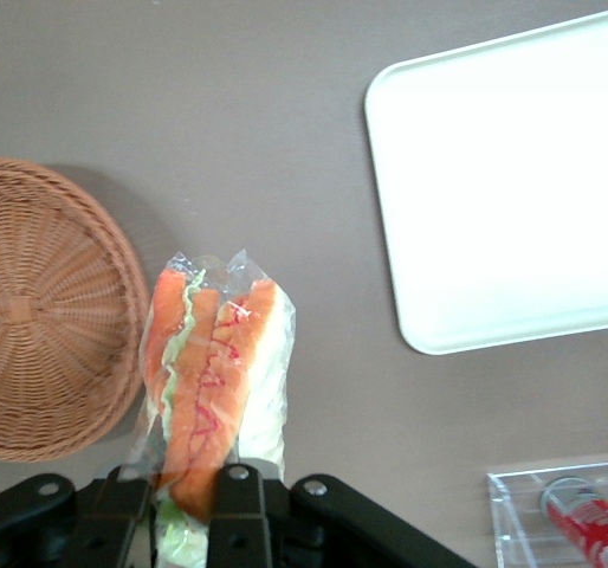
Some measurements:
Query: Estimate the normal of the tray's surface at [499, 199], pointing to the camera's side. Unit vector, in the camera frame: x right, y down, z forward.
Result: (0.04, 0.14, -0.99)
